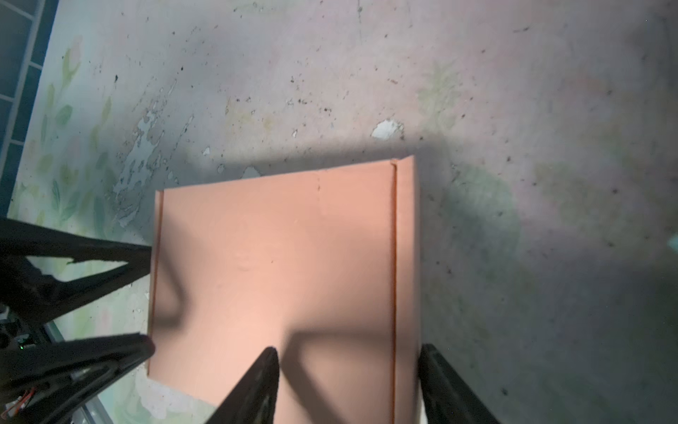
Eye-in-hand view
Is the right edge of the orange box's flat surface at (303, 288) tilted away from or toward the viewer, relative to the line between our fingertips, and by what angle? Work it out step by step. Normal (right, down, forward): x=-0.43, y=-0.11, z=-0.90
Line between the fingertips: x=1.00, y=0.00, z=-0.01
Result: Toward the viewer by 24 degrees.
